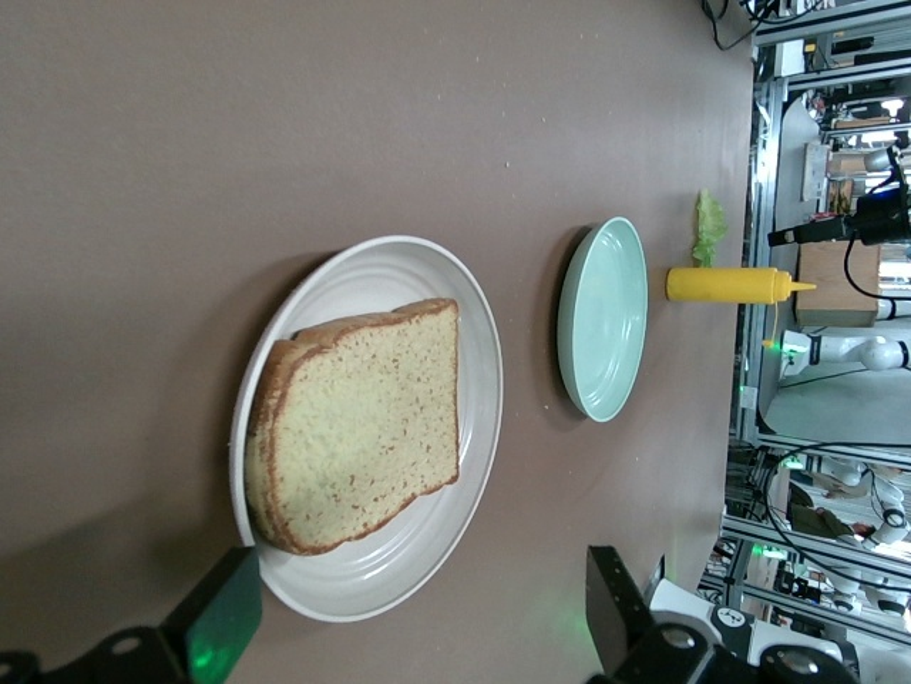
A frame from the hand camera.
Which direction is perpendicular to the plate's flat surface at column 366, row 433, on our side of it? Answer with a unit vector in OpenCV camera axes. (0.79, 0.17, -0.58)
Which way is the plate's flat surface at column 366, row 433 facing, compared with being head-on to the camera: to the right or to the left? Right
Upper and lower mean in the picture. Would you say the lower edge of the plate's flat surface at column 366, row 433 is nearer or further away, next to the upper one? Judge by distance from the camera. Further away
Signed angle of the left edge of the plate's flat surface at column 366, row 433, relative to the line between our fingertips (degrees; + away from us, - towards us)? -53
